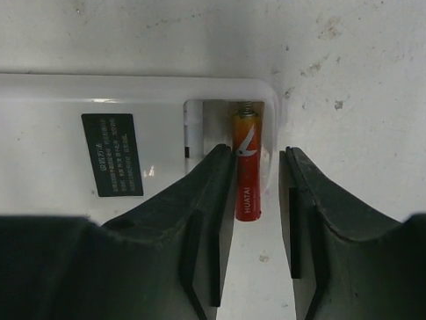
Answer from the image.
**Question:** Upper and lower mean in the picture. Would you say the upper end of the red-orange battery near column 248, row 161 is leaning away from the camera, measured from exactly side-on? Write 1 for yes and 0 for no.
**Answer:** 0

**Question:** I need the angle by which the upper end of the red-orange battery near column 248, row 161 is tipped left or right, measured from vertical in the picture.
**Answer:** left by 1 degree

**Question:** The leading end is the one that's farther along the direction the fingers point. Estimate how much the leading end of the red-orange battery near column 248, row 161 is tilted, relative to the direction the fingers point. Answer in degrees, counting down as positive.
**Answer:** -52

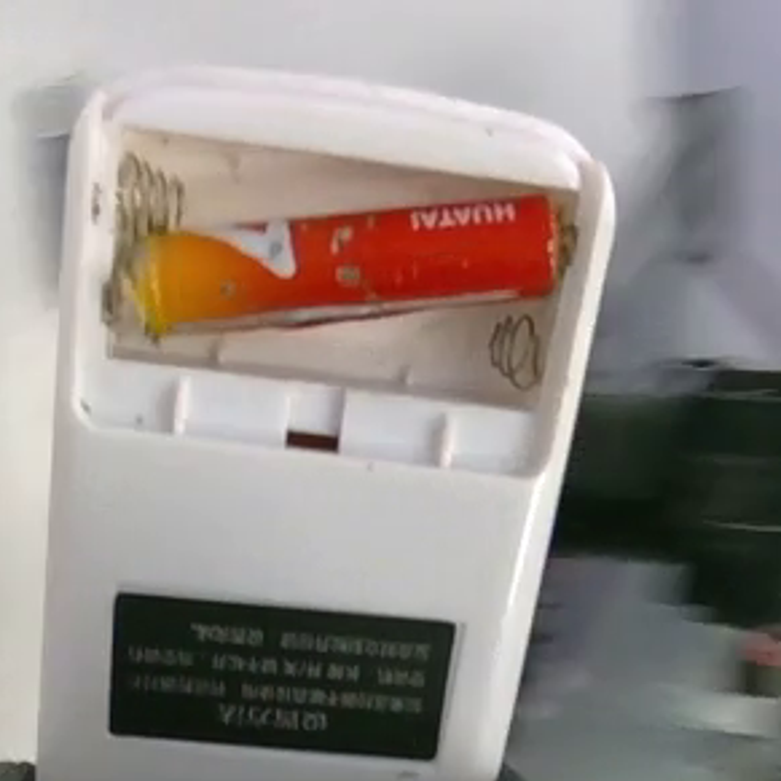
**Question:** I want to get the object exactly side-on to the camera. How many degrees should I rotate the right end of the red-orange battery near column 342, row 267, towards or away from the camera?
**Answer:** turn it towards the camera by 3 degrees

